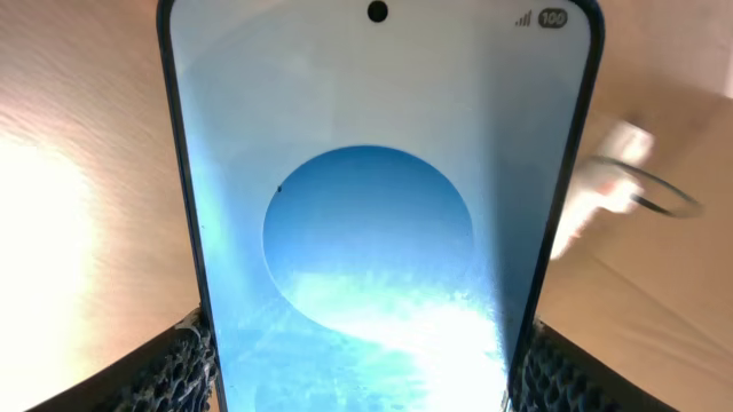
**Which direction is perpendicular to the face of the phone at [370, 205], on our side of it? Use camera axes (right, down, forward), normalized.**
(-0.03, 0.36, -0.93)

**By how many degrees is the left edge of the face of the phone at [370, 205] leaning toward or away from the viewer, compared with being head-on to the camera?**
1° away.

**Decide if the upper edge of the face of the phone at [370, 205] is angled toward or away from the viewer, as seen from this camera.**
Toward.

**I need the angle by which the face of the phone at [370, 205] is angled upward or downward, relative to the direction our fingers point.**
5° up.

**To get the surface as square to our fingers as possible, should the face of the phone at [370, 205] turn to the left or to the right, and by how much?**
Turn it 1° right.

